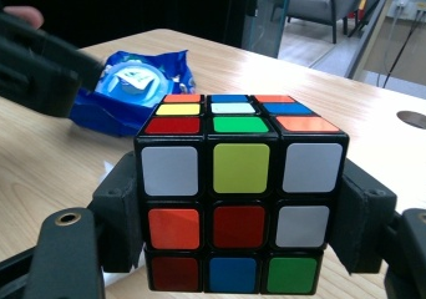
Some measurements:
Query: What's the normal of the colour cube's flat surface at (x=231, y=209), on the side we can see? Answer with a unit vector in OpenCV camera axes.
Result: (0.03, 0.37, -0.93)
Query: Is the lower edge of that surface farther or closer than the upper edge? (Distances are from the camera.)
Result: farther
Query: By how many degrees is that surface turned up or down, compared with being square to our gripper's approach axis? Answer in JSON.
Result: {"direction": "down", "degrees": 3}
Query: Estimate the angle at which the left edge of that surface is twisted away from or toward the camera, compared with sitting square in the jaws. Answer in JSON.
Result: {"direction": "toward", "degrees": 1}
